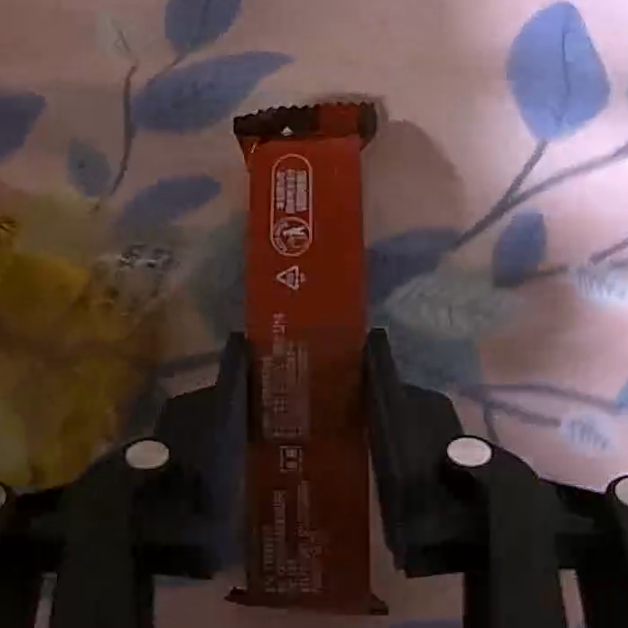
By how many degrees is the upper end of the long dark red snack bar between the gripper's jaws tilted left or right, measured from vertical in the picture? 0 degrees
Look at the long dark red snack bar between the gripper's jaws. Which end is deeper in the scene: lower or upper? the upper end
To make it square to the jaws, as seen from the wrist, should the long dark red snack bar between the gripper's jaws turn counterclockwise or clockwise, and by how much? turn it clockwise by 1 degree
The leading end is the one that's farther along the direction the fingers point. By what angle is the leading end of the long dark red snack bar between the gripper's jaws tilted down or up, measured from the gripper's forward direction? up by 52 degrees
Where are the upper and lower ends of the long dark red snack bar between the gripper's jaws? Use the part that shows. (303, 100) and (308, 616)
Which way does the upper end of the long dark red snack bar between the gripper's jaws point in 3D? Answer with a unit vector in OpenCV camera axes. [-0.01, -0.98, 0.22]
